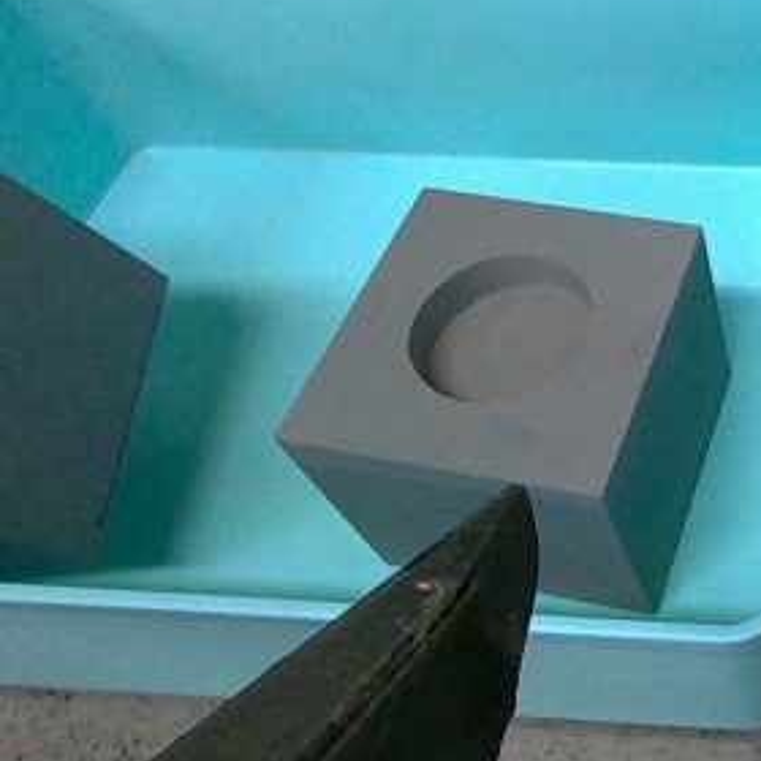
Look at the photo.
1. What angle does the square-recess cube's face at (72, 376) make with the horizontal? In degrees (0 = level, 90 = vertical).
84 degrees
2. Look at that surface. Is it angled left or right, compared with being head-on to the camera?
right
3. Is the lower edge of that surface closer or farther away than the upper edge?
closer
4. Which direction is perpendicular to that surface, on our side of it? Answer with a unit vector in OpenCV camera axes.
(0.89, -0.11, -0.44)
